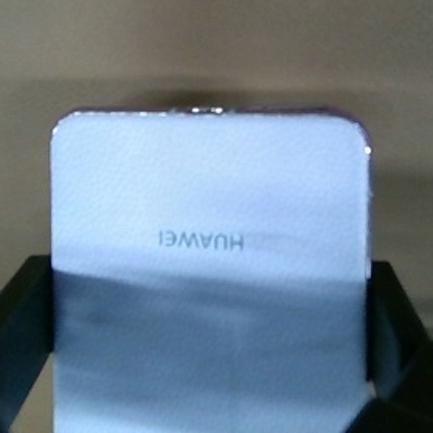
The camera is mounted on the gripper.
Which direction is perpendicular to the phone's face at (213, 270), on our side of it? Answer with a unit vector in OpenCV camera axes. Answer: [-0.17, 0.23, -0.96]
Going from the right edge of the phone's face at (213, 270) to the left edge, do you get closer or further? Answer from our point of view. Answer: Further.
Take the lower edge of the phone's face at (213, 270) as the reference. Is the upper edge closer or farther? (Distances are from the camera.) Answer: Closer.
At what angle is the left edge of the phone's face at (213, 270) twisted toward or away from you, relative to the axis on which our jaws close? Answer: Away from me by 7 degrees.
